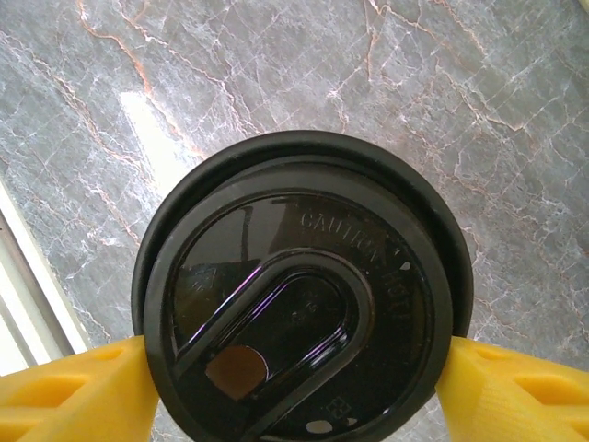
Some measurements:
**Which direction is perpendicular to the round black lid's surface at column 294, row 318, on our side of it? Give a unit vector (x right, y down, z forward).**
[-0.03, 0.17, -0.98]

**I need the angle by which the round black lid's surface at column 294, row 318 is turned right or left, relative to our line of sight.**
2° left

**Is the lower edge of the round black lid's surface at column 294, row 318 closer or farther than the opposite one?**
farther

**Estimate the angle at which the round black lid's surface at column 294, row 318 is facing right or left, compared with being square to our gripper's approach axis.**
1° left

